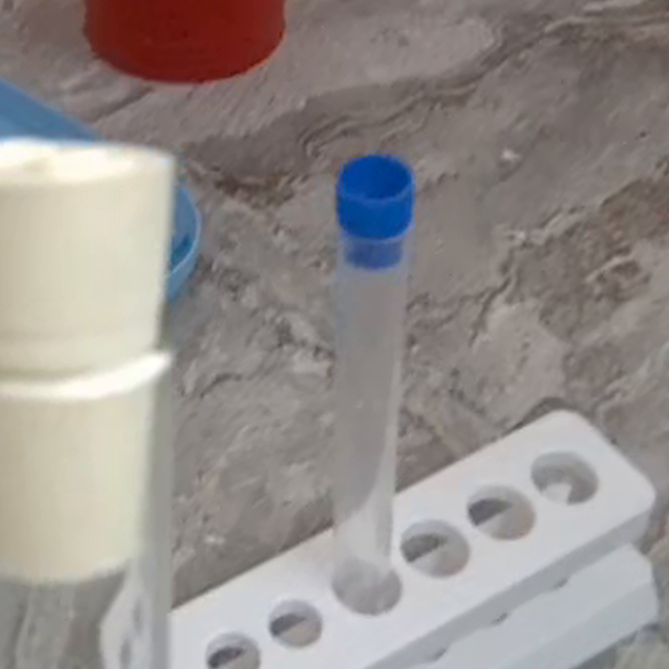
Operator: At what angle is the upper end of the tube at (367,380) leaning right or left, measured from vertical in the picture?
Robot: 2° right.
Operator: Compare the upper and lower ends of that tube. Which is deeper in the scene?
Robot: The lower end.
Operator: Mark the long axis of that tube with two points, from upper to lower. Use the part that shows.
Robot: (375,154) and (358,611)
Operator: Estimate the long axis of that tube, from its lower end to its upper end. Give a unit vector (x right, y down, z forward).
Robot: [0.02, -0.75, -0.67]
